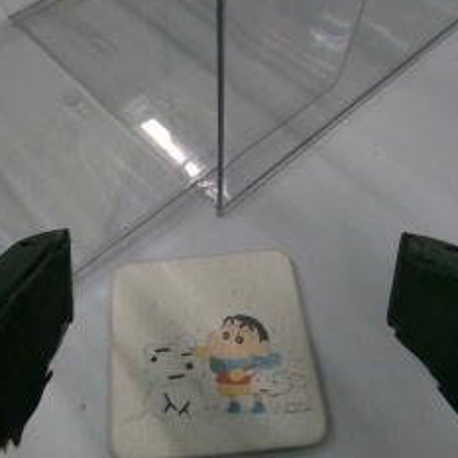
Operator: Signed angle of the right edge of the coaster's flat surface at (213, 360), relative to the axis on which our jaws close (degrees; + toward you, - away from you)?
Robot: 4
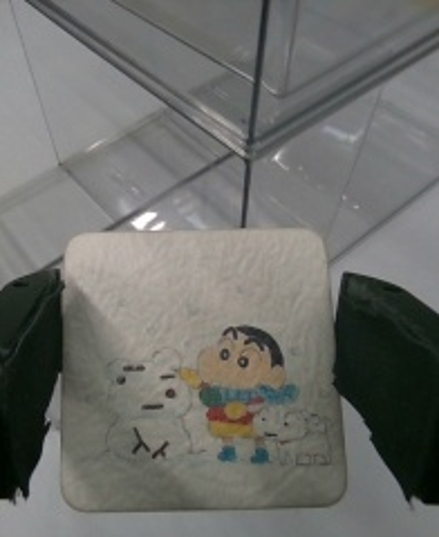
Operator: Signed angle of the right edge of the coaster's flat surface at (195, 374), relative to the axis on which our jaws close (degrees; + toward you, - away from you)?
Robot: 4
